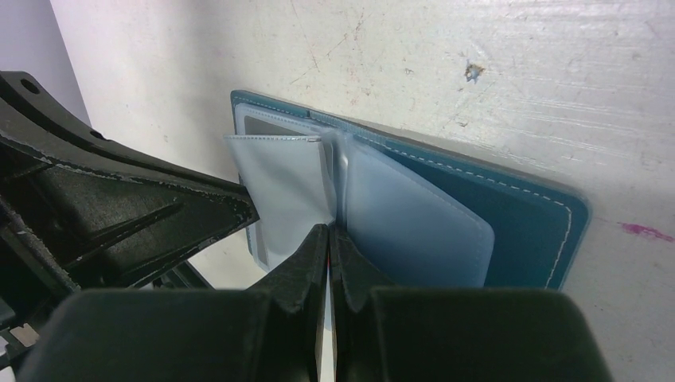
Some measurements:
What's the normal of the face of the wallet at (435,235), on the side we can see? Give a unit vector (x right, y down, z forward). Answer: [-0.64, 0.28, -0.72]
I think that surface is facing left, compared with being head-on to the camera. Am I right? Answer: Yes.
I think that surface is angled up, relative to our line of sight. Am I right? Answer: No.
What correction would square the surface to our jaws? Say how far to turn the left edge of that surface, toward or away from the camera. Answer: Turn it 41 deg toward the camera.
